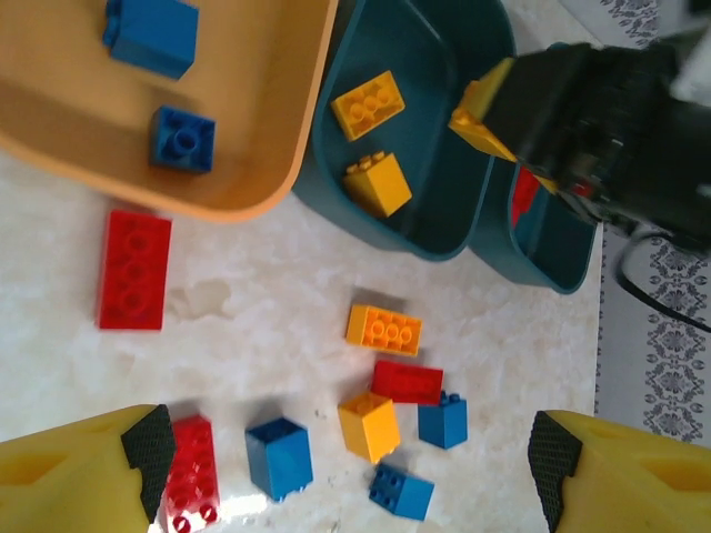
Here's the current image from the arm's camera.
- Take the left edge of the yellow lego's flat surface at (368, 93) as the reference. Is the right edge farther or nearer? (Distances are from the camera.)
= Farther.
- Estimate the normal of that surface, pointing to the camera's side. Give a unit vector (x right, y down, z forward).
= x=0.57, y=0.09, z=-0.82
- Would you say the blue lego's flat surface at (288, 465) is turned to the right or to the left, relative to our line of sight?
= Right.
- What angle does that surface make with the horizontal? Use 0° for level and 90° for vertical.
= 1 degree.
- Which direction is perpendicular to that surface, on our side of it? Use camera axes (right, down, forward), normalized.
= x=0.61, y=-0.01, z=-0.79
